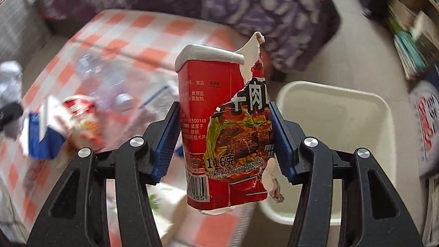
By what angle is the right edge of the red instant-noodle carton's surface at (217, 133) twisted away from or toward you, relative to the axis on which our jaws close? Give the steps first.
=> Normal (right, down, forward): x=0.11, y=0.06, z=-0.99
Line between the fingertips: x=1.00, y=0.01, z=-0.03
Result: 8 deg away
